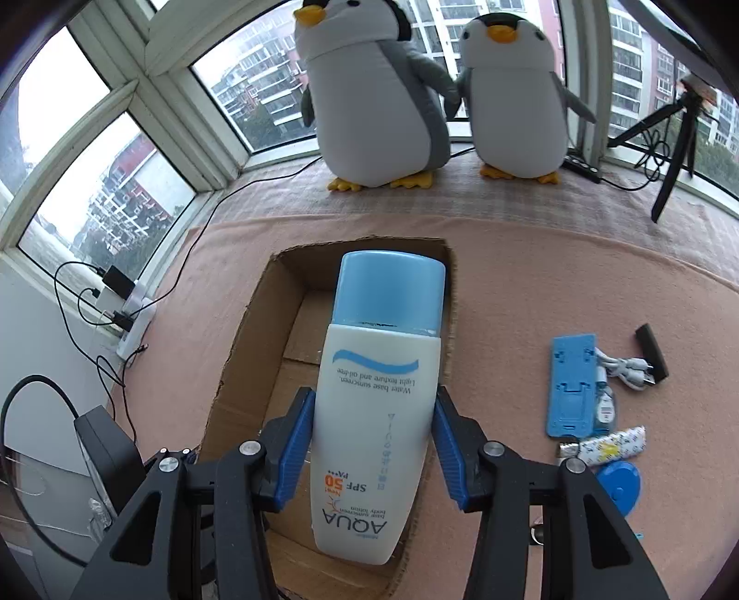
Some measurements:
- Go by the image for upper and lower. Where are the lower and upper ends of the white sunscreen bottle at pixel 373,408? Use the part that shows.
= 348,560 and 395,251
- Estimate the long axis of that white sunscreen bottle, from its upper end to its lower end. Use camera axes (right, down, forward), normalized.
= [-0.14, 0.98, -0.14]
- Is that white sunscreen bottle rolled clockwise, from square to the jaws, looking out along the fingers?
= Yes.
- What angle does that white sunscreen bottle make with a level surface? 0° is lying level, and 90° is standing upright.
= 20°.
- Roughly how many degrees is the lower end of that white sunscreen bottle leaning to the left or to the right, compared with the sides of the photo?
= 9° left.
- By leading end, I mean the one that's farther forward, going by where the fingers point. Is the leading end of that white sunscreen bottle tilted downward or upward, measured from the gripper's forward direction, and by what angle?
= 71° up.
